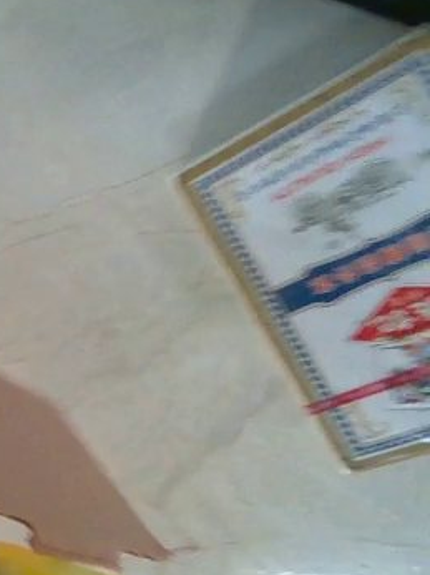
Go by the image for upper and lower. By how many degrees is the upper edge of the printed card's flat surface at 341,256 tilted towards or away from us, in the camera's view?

towards by 8°

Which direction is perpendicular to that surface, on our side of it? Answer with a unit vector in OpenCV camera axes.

x=-0.11, y=0.17, z=-0.98

